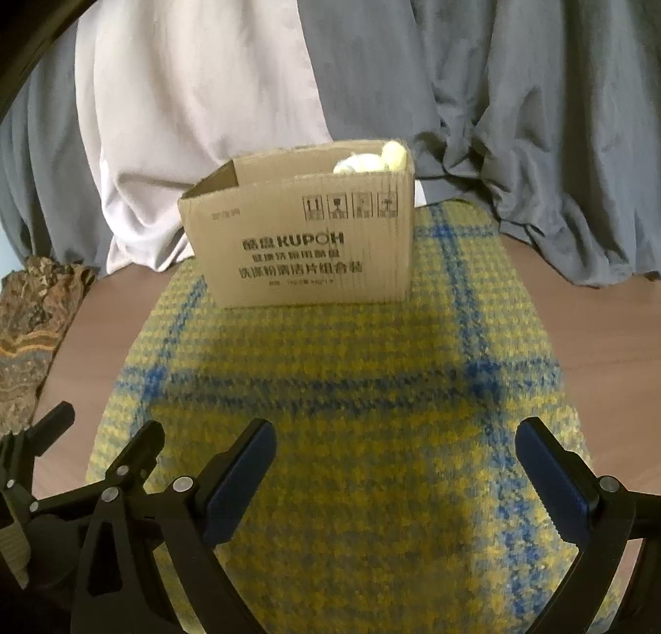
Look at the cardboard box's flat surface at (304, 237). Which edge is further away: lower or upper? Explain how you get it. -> Normal (right, down, forward): (-0.13, 0.72, -0.68)
Result: the lower edge
